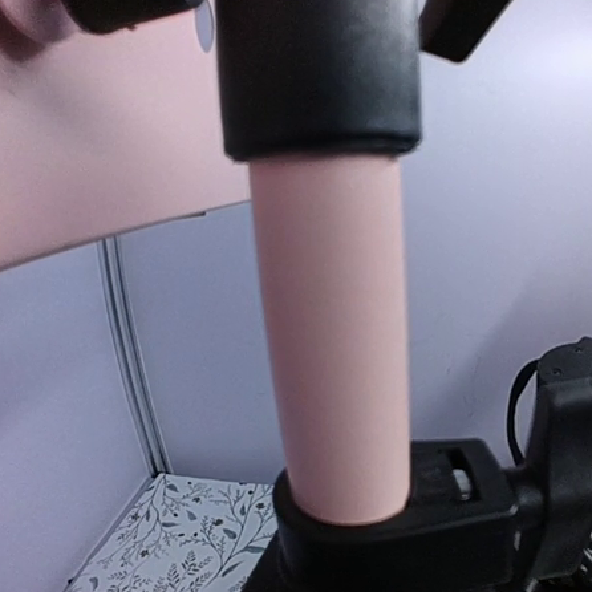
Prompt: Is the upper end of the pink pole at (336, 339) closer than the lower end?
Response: Yes

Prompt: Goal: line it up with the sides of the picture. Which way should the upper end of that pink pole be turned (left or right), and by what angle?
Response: Turn it right by 5°

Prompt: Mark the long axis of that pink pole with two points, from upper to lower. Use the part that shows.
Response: (322, 153) and (353, 525)

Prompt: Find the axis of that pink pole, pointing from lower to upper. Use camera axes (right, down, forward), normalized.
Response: (-0.09, -0.98, -0.20)

